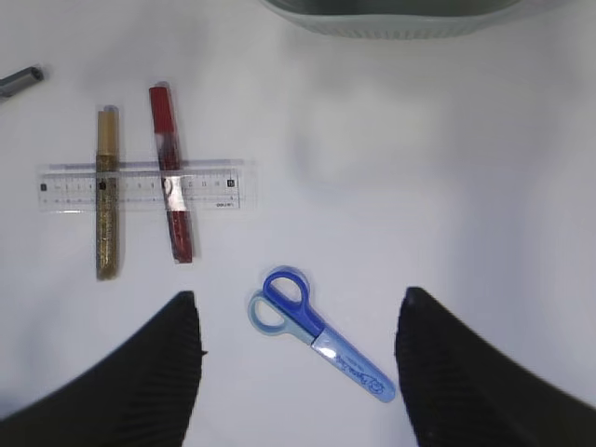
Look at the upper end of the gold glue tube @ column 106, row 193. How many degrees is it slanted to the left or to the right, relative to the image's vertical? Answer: 0°
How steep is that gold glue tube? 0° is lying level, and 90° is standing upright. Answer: 0°
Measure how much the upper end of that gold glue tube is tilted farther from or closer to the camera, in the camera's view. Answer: 7° closer to the camera
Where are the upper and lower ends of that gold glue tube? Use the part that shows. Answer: column 106, row 106 and column 106, row 279
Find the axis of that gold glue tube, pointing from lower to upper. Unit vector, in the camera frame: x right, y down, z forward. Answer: x=0.06, y=-0.98, z=-0.17
